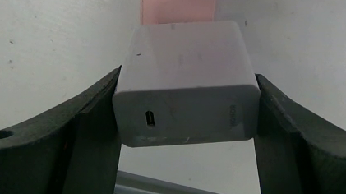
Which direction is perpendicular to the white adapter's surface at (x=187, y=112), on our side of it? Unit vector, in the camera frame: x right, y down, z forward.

x=-0.01, y=0.57, z=-0.82

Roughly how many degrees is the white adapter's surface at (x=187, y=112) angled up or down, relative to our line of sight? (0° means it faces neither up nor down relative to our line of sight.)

37° down.

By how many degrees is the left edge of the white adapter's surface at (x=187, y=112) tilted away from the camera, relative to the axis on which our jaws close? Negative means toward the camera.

-5

